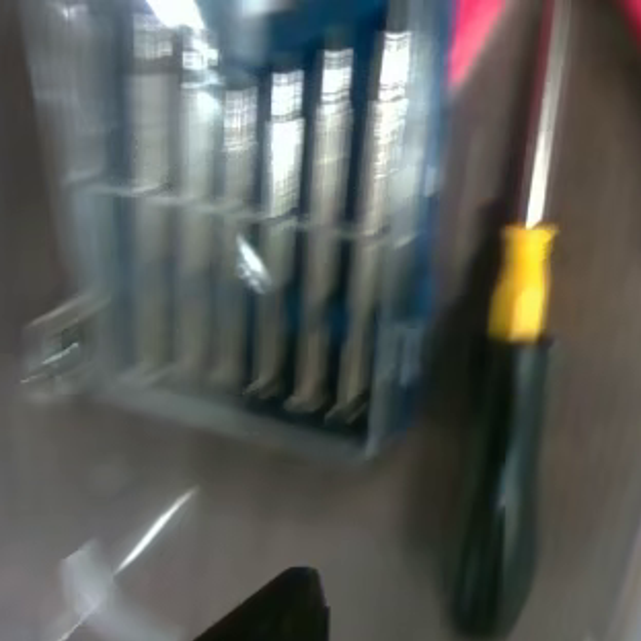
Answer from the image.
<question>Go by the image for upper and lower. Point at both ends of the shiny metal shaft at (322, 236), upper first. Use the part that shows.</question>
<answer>(339, 46) and (307, 412)</answer>
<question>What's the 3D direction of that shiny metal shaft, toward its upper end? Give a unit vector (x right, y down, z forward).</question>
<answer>x=0.09, y=-0.94, z=-0.33</answer>
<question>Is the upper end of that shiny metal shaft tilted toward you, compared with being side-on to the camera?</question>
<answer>yes</answer>
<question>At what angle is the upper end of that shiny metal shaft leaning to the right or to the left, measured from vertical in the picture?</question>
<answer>5° to the right</answer>
